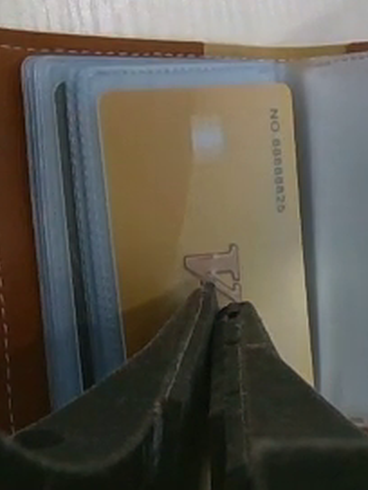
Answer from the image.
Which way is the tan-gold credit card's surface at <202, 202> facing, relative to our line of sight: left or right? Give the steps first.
Normal (right, down, forward): [0.56, 0.09, -0.82]
Result: right
